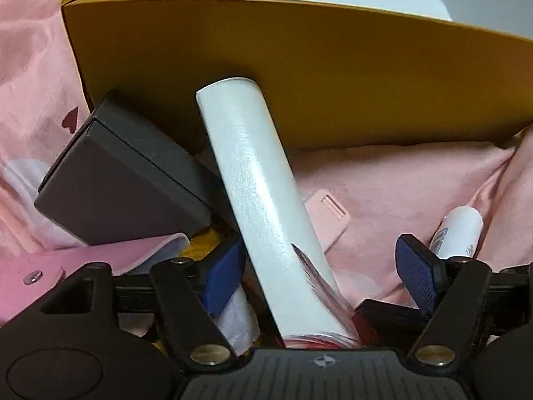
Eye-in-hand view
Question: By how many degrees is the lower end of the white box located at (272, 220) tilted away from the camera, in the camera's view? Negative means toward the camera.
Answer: -26

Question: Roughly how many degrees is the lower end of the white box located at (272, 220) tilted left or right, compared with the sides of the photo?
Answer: Right by 20 degrees.

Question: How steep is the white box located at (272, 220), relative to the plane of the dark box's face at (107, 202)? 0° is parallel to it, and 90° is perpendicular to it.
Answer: 56 degrees.

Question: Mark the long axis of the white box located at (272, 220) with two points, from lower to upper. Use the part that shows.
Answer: (327, 358) and (223, 79)

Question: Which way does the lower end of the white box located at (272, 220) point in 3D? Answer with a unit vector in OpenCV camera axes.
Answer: (0.31, 0.85, -0.42)

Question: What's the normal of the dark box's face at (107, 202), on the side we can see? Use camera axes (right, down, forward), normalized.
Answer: (-0.07, 0.60, -0.79)

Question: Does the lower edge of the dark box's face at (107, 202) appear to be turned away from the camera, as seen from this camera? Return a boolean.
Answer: True

